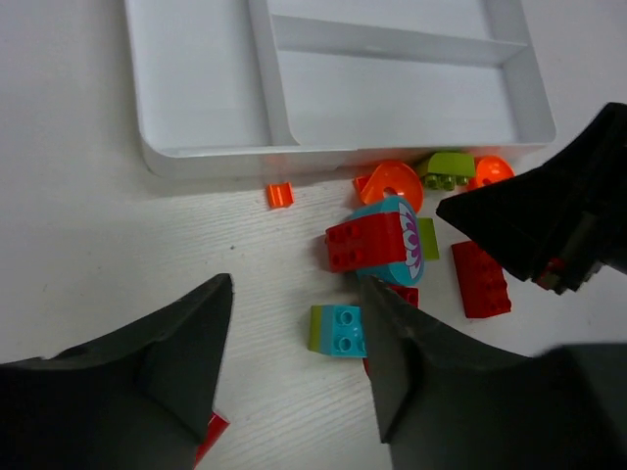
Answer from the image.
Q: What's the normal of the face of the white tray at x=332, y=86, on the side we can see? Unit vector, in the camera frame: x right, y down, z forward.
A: [0.36, -0.18, -0.92]
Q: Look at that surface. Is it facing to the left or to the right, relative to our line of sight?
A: to the right
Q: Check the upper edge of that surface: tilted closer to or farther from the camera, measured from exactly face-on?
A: farther from the camera
